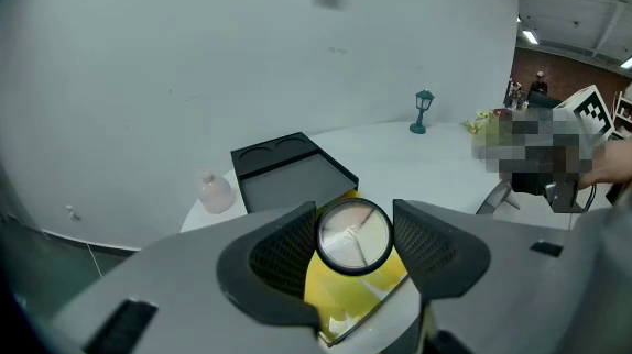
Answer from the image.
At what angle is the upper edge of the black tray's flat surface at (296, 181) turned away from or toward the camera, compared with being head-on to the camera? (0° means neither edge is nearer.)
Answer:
away by 45 degrees
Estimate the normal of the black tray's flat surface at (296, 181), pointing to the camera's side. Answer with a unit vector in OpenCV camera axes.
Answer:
[-0.06, -0.72, -0.69]
